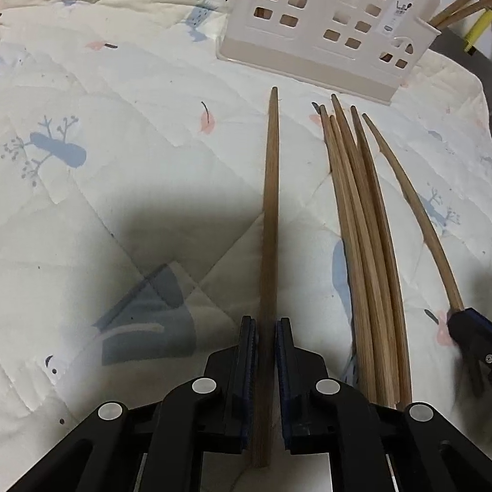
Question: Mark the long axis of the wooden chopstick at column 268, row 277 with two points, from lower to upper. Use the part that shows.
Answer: column 260, row 467 and column 274, row 86

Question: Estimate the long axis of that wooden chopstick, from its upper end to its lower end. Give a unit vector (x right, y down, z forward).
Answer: (-0.07, 0.86, -0.50)

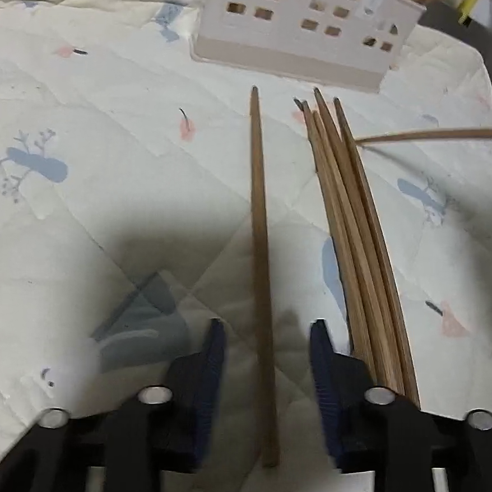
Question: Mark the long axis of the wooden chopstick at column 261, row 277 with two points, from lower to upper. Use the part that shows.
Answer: column 270, row 467 and column 254, row 86

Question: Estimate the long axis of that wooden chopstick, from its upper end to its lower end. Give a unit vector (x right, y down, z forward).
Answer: (0.01, 0.84, -0.55)

